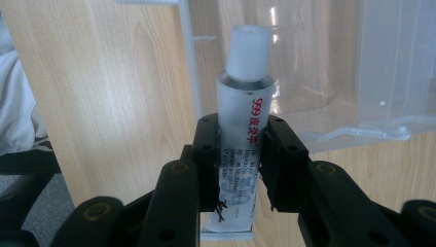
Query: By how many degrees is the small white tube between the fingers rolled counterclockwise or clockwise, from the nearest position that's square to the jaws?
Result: clockwise by 2 deg
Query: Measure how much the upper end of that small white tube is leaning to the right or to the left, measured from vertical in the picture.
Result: to the right by 5 deg
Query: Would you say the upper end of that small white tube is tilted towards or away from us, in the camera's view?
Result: towards us
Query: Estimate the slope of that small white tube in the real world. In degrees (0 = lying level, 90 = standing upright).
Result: 5 deg
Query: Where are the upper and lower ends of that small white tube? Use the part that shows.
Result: (x=251, y=25) and (x=233, y=237)
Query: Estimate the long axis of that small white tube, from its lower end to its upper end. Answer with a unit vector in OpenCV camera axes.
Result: (0.03, -0.93, -0.36)
